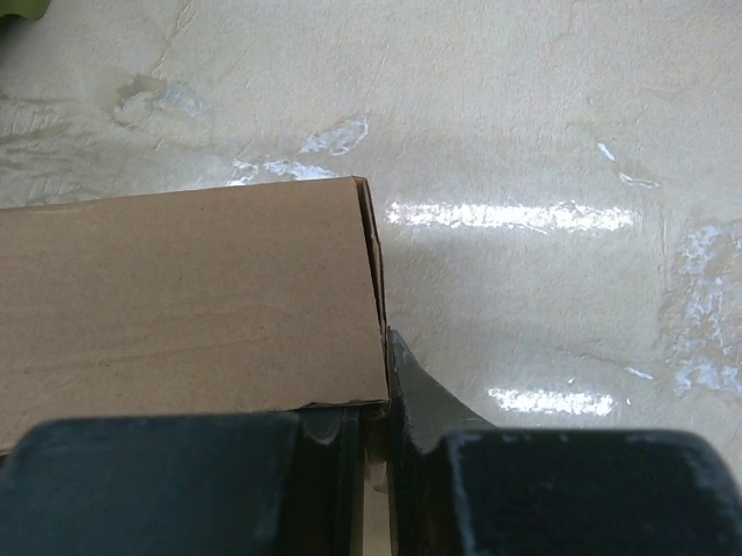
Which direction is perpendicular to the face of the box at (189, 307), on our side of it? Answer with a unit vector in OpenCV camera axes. [-0.03, -0.36, -0.93]
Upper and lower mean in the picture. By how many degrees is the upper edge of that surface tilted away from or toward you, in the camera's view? 19 degrees away
